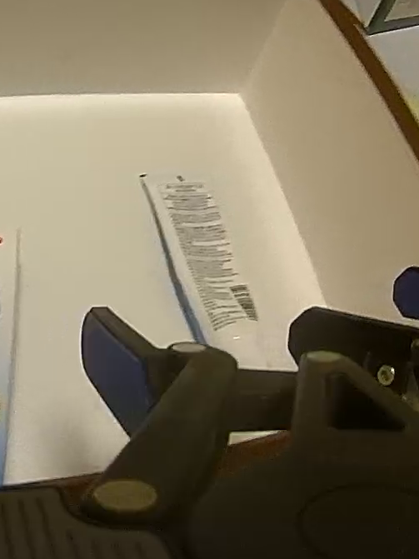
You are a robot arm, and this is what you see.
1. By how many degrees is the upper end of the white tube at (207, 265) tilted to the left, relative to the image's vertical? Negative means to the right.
21
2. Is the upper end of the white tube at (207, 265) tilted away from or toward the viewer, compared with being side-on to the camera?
Away from the viewer
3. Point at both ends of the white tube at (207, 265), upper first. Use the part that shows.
(166, 164) and (243, 367)
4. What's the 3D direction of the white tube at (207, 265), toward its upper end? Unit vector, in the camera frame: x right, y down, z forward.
x=-0.32, y=-0.80, z=0.51
